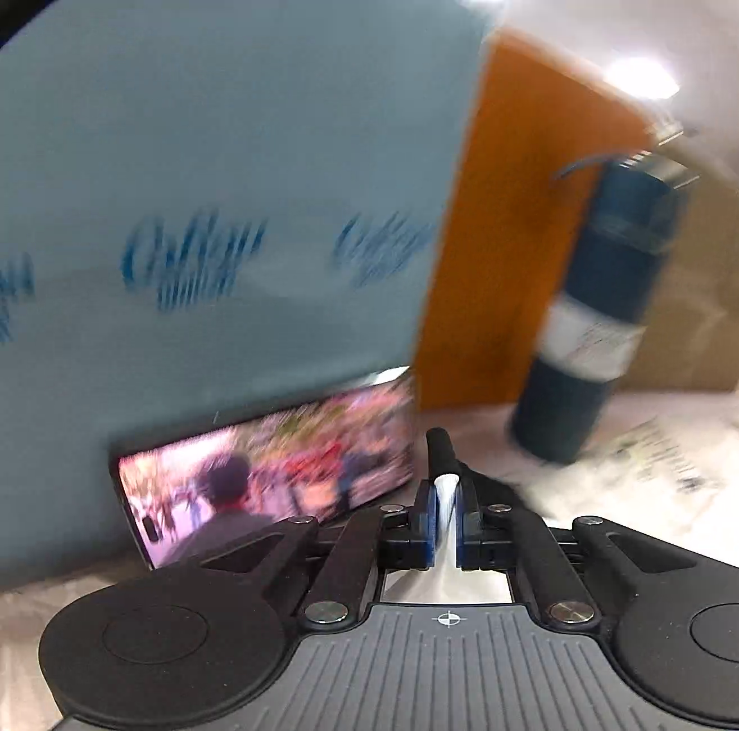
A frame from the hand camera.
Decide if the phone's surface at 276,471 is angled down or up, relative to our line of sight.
Down
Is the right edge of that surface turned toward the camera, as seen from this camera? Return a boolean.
False
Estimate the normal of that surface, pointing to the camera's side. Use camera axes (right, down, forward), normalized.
x=0.59, y=0.11, z=-0.80
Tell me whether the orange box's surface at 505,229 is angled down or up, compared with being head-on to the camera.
Down
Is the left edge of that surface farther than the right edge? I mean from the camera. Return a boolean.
False
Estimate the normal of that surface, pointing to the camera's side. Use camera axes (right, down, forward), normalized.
x=0.22, y=0.48, z=-0.85
